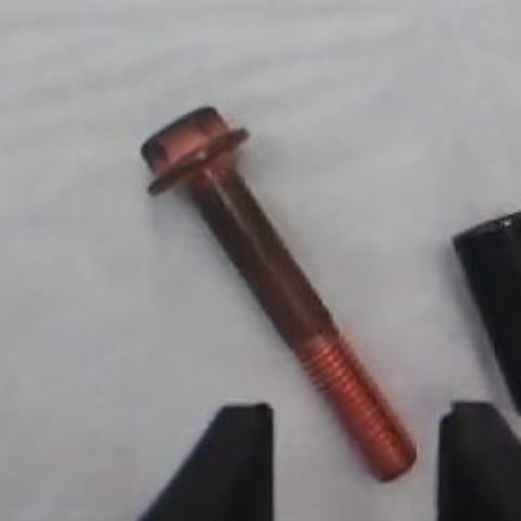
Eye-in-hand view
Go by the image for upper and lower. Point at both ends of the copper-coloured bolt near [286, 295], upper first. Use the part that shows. [170, 124] and [405, 472]
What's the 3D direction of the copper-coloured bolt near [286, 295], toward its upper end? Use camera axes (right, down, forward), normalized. x=-0.56, y=-0.83, z=-0.06
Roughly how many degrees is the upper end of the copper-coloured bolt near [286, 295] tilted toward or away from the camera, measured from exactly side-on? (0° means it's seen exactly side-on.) 6 deg toward the camera.
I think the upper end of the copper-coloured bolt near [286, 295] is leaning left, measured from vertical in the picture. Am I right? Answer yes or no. Yes.
